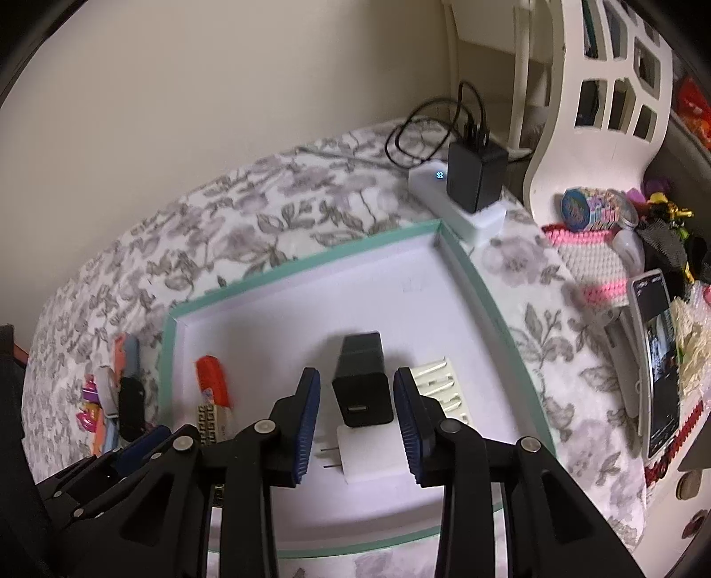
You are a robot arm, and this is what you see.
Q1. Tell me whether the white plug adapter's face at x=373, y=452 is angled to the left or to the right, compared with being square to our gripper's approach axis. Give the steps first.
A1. Normal (right, down, forward): x=-0.17, y=-0.52, z=-0.84
Fingers: x=-0.01, y=-0.20, z=0.98
Result: Left

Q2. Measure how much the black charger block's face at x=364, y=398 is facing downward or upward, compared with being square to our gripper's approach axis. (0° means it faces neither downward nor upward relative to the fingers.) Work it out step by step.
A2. Normal (right, down, forward): x=0.00, y=0.31, z=-0.95
Fingers: x=-0.01, y=-0.20, z=0.98
Result: 7° down

